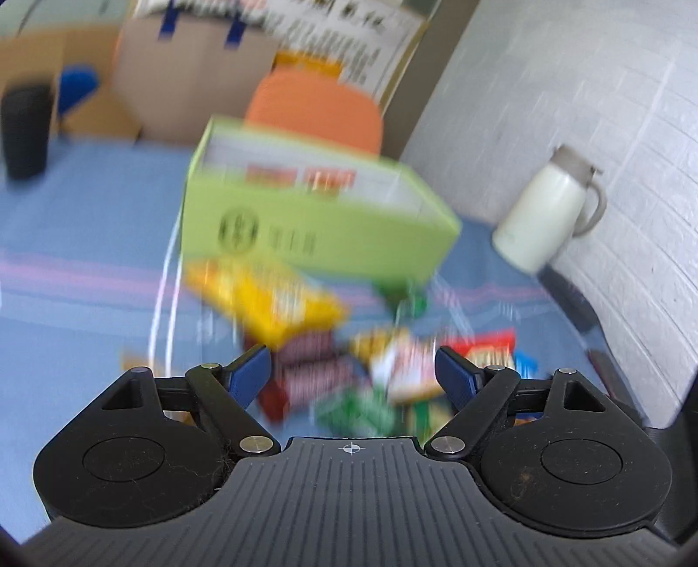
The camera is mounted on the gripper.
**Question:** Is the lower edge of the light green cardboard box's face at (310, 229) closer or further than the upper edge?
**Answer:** further

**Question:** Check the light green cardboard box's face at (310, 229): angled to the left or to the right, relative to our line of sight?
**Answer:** right

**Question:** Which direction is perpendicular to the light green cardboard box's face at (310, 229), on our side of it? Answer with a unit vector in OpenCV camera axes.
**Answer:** (0.26, 0.67, -0.69)

